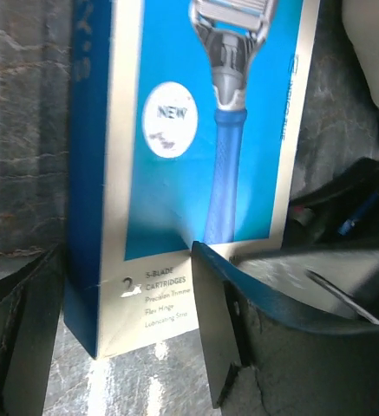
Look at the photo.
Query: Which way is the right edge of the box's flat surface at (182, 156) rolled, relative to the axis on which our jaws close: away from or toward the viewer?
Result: away
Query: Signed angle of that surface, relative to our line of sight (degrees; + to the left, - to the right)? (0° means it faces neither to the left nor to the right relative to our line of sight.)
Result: -41
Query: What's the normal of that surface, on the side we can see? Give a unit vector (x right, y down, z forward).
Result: [0.67, 0.19, -0.72]
